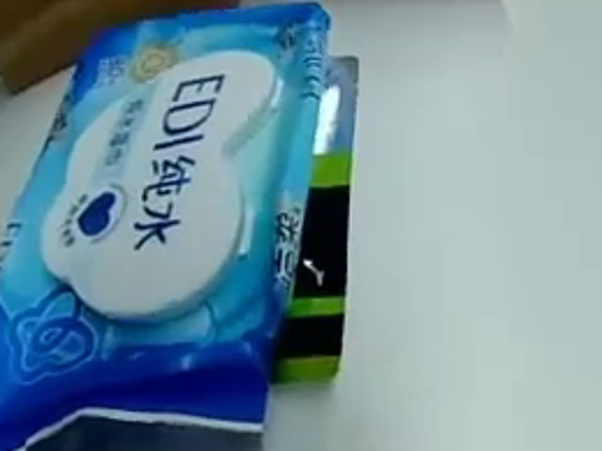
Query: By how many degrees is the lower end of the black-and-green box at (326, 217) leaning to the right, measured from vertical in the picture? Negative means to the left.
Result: -6
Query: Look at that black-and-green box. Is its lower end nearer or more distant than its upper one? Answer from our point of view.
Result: nearer
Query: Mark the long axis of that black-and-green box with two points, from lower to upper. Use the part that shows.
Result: (312, 384) and (349, 56)
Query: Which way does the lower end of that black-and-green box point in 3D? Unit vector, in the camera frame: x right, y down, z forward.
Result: (-0.08, 0.81, -0.59)
